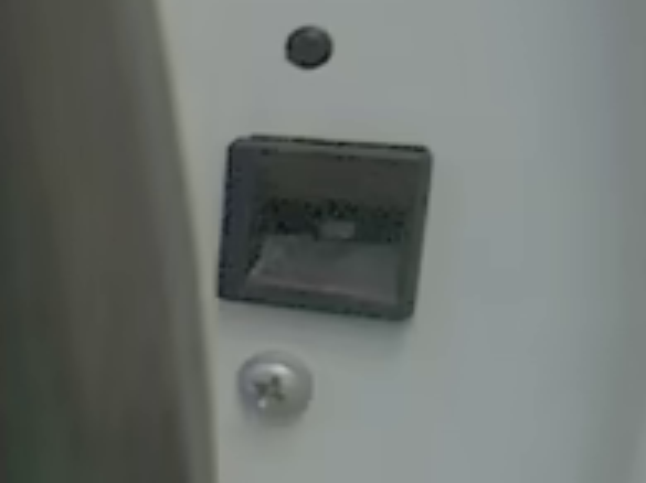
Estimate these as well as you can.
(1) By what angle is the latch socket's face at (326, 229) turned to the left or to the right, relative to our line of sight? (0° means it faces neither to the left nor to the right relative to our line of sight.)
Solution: 23 degrees left
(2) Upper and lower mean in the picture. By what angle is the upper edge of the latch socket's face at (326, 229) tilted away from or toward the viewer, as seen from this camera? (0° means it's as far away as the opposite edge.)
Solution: 22 degrees toward
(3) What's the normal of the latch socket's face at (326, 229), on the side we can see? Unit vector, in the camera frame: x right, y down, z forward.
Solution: (-0.37, 0.35, -0.86)
